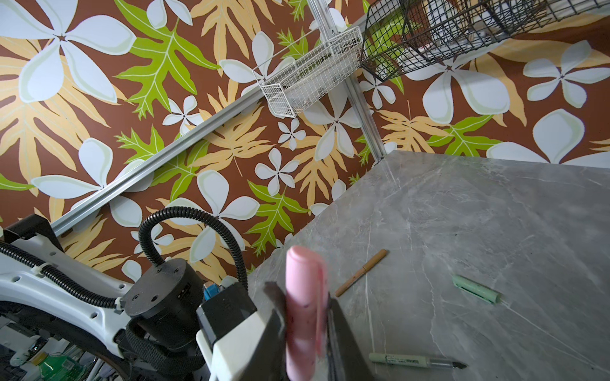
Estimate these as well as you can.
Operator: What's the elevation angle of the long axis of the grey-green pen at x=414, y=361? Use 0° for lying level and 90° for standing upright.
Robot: 0 degrees
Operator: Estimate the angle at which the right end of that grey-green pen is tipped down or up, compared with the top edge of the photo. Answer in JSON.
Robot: {"direction": "down", "degrees": 5}
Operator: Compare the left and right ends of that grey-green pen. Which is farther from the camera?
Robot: the left end
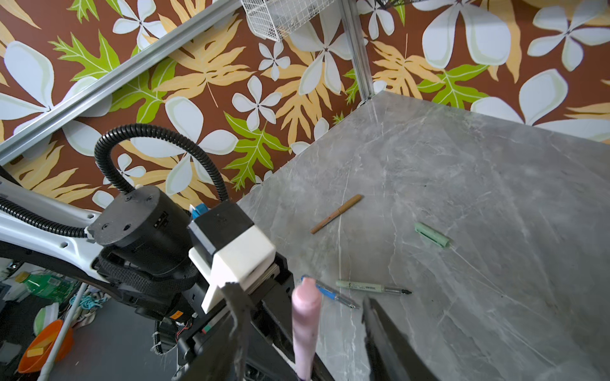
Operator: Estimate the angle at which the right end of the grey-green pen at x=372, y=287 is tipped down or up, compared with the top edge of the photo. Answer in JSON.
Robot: {"direction": "down", "degrees": 7}
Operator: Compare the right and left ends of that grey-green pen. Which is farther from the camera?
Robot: the left end
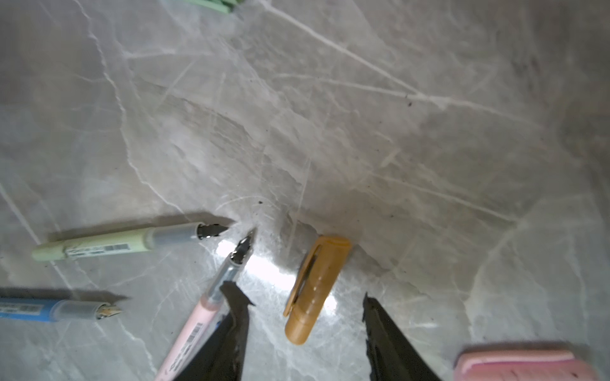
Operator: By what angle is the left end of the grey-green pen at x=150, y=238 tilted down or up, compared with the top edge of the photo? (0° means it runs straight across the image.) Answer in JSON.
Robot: {"direction": "down", "degrees": 9}
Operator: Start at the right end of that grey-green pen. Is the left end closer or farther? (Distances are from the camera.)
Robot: farther
